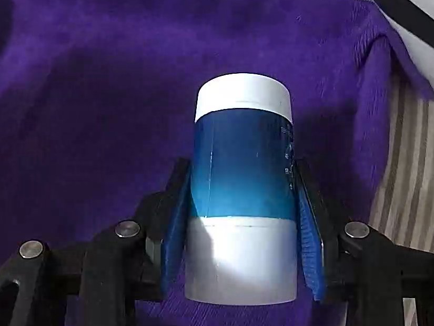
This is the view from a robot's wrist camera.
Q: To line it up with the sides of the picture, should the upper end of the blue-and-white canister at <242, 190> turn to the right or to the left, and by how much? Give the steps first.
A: Ends: upper <243, 73>; lower <241, 305>
Result: turn it to the left by 1°
